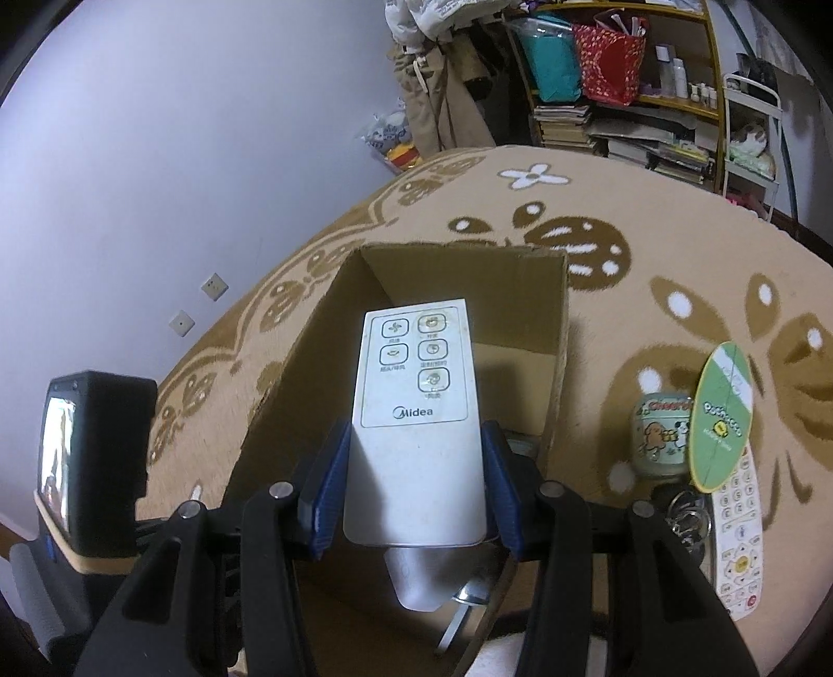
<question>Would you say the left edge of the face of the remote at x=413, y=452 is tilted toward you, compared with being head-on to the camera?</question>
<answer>No.</answer>
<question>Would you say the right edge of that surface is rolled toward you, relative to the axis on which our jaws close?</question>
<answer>Yes.</answer>
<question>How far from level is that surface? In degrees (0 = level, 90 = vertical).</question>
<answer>10 deg.</answer>
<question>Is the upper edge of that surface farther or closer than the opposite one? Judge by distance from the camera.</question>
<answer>Farther.</answer>
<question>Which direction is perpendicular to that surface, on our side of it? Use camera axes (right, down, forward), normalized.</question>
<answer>[-0.18, -0.57, -0.80]</answer>
